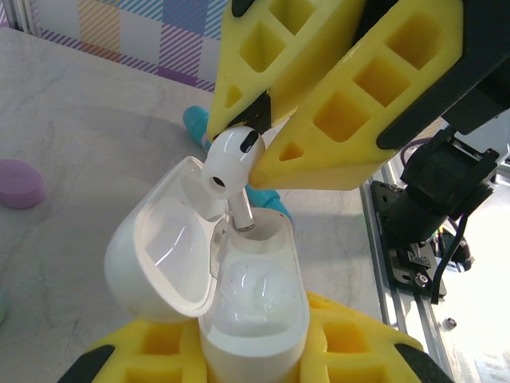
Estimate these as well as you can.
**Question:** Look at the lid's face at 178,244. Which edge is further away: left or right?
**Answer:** right

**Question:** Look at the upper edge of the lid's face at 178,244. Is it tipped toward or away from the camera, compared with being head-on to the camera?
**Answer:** away

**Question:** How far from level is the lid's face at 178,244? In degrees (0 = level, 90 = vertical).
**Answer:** 39 degrees

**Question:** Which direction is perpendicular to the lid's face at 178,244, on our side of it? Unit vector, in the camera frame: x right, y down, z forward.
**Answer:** [0.79, -0.55, -0.26]

